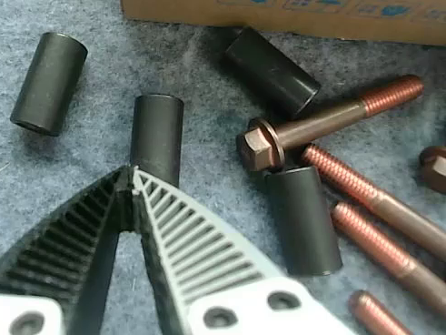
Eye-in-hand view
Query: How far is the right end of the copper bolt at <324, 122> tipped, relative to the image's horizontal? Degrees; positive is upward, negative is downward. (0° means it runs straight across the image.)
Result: 21
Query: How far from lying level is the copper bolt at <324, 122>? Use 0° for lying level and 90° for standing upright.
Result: 6°
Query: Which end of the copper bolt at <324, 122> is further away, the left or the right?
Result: right
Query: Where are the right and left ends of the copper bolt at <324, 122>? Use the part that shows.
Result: <422, 83> and <240, 155>
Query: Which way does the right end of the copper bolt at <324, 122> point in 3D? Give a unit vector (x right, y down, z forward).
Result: (0.88, -0.36, 0.30)
